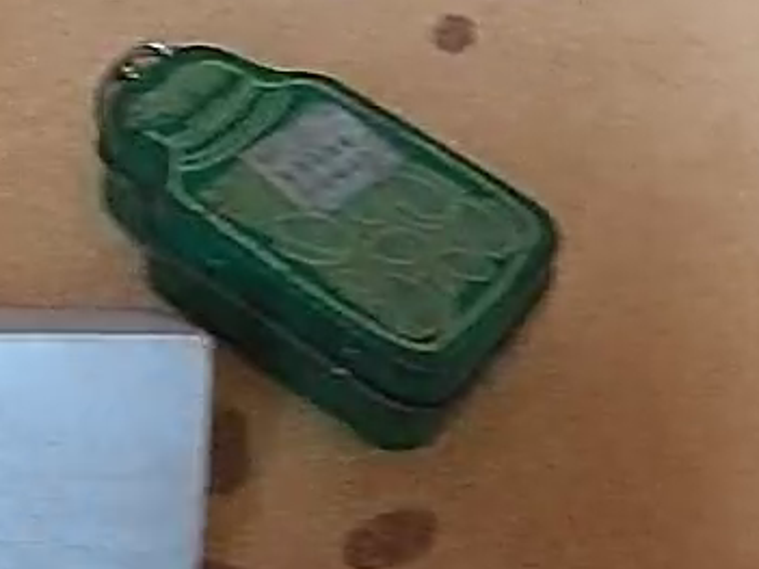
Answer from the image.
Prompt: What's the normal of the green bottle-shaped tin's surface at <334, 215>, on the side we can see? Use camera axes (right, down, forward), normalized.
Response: x=0.25, y=-0.65, z=-0.72

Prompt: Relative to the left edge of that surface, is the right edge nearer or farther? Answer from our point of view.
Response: farther

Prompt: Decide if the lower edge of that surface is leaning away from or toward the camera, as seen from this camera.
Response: toward

